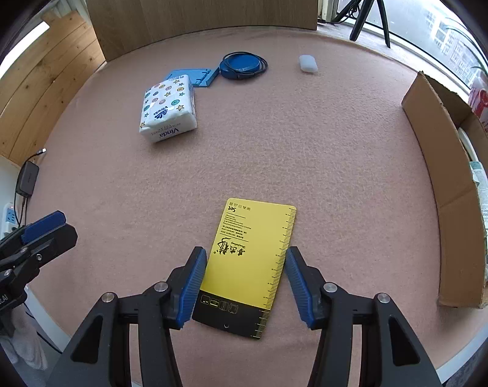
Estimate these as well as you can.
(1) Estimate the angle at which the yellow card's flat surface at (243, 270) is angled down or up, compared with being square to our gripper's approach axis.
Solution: Up by 33 degrees.
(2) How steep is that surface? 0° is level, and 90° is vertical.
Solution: 2 degrees.
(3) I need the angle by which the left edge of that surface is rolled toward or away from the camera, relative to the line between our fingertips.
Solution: Away by 4 degrees.
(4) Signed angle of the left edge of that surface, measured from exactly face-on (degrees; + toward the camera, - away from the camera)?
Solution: -4
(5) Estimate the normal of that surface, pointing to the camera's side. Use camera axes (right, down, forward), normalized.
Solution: x=-0.07, y=-0.35, z=-0.93
